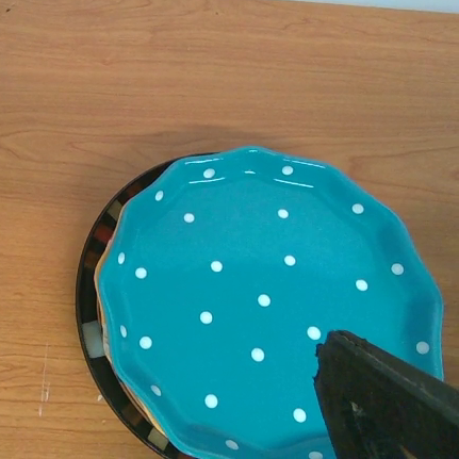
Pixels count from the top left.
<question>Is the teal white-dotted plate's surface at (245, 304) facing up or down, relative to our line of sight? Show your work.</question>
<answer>Normal (right, down, forward): x=0.20, y=-0.36, z=-0.91
Result: Up</answer>
